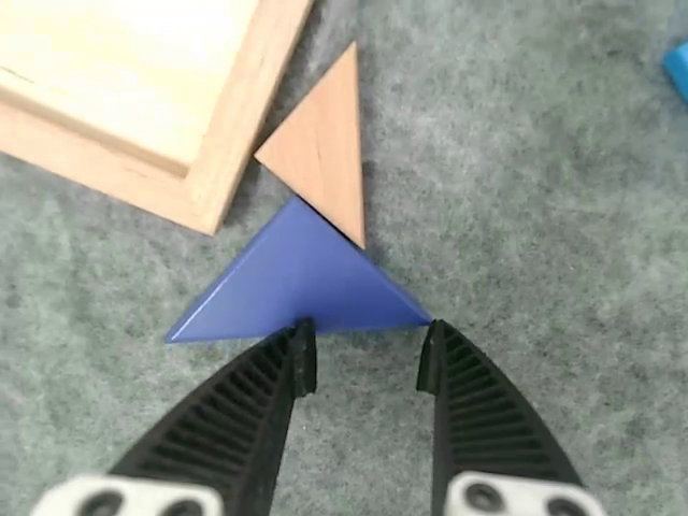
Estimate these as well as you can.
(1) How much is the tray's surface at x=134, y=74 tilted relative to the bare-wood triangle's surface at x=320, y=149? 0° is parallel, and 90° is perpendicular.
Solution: 2°
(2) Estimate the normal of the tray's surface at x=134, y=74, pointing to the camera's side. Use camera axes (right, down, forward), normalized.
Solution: (0.11, 0.18, -0.98)
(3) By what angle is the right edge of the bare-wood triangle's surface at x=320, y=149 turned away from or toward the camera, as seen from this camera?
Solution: 6° away from the camera
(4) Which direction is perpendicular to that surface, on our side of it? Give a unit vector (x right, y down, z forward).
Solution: (0.14, 0.16, -0.98)
